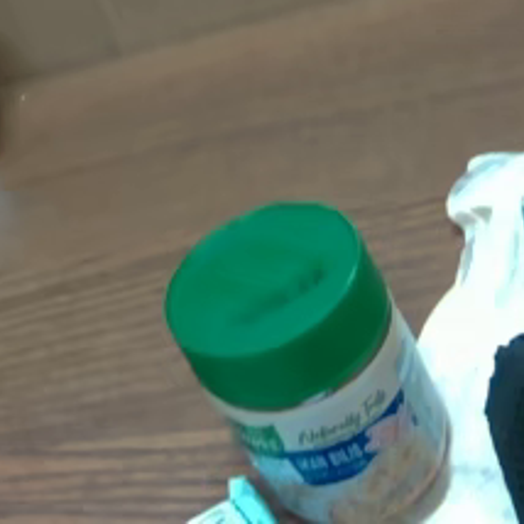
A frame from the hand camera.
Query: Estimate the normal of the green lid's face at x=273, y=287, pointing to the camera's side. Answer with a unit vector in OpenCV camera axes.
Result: x=-0.37, y=-0.67, z=-0.64
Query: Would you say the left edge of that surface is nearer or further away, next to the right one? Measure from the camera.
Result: Further away
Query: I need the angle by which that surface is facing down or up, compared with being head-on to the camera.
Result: 45° up
